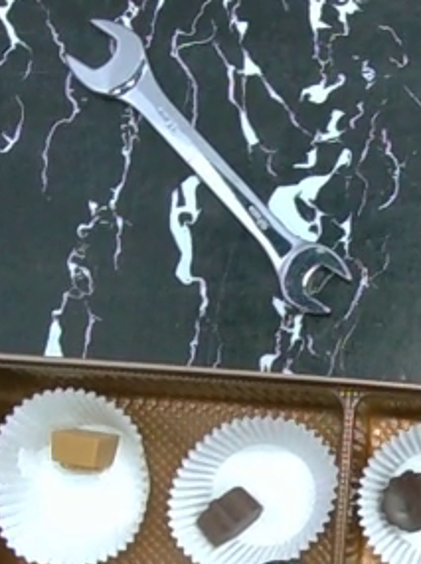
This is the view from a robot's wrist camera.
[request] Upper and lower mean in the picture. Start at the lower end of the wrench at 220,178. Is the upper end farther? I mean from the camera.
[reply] Yes
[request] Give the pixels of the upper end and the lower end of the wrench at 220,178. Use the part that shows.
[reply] 81,30 and 338,303
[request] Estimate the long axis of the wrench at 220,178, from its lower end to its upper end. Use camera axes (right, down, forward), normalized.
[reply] [-0.63, -0.70, 0.32]
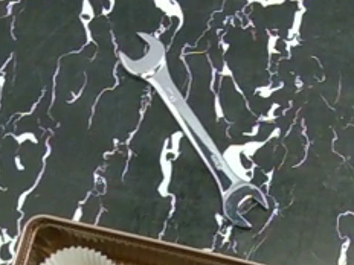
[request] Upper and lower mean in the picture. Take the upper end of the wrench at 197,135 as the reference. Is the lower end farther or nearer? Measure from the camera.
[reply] Nearer
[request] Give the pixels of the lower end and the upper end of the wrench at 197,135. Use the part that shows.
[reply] 256,223 and 132,38
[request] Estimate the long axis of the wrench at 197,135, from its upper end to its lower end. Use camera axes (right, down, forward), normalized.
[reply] [0.52, 0.77, -0.38]
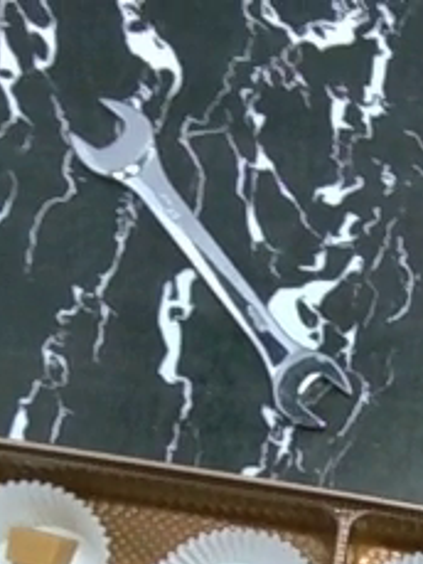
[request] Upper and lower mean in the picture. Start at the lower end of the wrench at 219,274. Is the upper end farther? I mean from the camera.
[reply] Yes
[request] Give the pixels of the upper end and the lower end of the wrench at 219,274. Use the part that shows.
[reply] 91,108 and 332,420
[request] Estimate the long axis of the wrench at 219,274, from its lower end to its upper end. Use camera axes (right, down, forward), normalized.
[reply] [-0.56, -0.74, 0.37]
